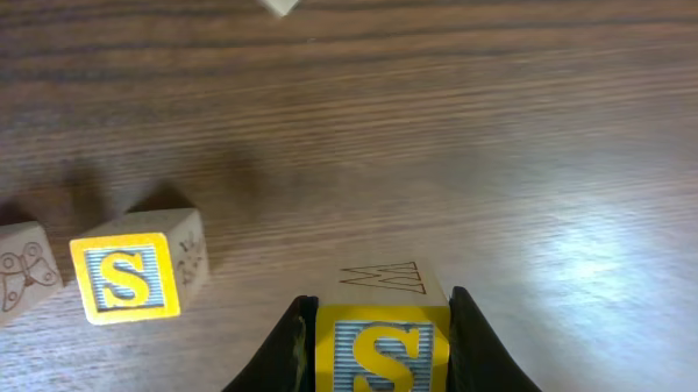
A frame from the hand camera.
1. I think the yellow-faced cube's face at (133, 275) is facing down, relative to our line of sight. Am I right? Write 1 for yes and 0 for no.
1
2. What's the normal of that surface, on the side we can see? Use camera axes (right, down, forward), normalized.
[0.03, 0.21, -0.98]
